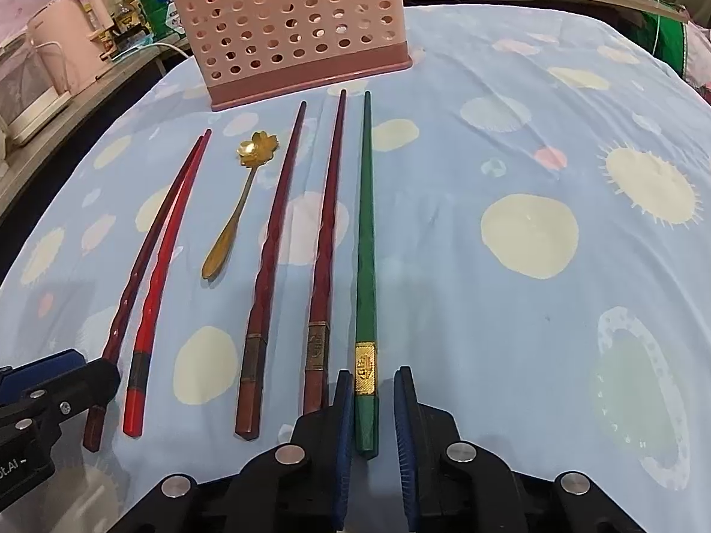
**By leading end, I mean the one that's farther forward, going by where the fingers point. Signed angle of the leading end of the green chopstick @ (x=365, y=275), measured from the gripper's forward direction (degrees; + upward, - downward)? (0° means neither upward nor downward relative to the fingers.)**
40

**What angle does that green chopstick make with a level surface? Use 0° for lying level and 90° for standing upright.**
1 degree.

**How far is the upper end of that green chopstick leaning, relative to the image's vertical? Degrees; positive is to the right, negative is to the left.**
0

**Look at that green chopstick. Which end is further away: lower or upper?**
Upper.

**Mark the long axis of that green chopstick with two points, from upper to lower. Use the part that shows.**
(x=367, y=92) and (x=366, y=459)

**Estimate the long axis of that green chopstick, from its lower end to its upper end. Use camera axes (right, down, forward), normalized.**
[0.02, -0.78, 0.63]

